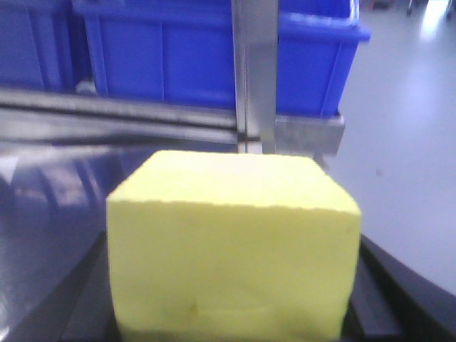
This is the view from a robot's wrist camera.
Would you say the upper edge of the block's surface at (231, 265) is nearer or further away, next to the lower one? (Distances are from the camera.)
nearer

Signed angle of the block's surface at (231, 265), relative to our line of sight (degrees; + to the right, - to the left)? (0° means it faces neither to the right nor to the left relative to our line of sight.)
0

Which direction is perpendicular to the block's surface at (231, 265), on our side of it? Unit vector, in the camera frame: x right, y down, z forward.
x=-0.01, y=0.36, z=-0.93

